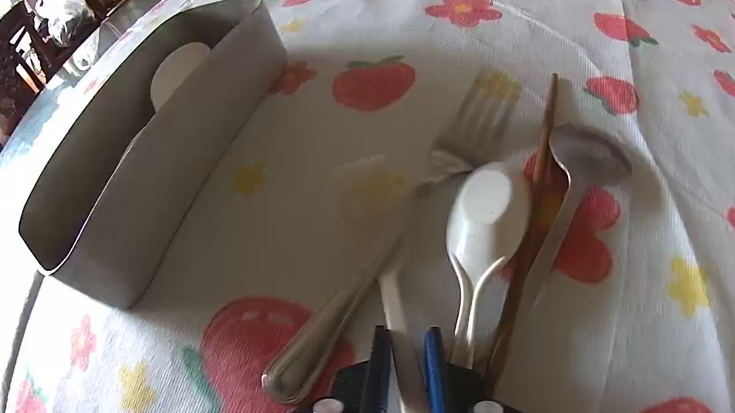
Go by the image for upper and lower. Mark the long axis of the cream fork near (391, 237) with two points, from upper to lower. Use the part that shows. (512, 77) and (274, 400)
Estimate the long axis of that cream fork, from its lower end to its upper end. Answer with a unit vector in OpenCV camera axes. (0.59, -0.74, 0.32)
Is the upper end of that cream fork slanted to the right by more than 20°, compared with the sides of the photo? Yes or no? Yes.
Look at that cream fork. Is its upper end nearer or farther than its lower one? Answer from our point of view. Farther.
